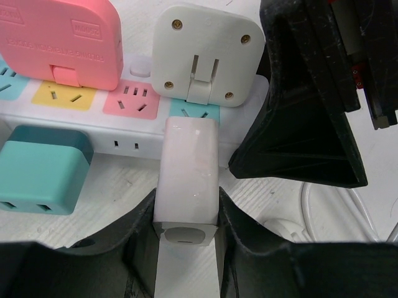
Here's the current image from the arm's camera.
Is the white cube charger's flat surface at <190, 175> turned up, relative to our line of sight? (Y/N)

Y

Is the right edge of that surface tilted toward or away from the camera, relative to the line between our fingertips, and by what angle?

2 deg away

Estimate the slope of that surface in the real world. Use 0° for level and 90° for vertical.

17 deg

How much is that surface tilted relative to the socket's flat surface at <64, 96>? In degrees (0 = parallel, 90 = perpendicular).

9 deg

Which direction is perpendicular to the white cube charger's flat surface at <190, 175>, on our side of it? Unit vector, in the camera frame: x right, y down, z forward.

x=0.04, y=-0.46, z=-0.88

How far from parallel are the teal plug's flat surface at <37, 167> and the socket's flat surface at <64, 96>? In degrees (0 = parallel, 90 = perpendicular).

5 deg

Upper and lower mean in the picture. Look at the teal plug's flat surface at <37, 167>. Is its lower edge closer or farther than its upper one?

closer

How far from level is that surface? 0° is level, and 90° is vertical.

19 deg

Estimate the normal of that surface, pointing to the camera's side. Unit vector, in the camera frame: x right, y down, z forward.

x=0.18, y=-0.50, z=-0.85

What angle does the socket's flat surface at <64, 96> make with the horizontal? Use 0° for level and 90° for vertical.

14 deg

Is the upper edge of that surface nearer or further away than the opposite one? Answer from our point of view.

further away

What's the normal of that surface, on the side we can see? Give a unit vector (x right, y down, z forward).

x=0.20, y=-0.42, z=-0.88

